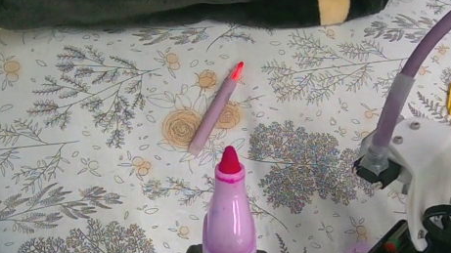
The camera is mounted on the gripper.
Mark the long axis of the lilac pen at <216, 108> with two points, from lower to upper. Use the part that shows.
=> <191, 153> and <242, 61>
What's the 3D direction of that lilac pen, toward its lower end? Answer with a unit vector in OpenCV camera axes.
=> x=-0.43, y=0.79, z=-0.44
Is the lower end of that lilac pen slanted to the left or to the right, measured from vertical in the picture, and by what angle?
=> Left by 29°.
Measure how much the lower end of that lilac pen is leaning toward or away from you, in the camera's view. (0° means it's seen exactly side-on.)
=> Toward by 28°.
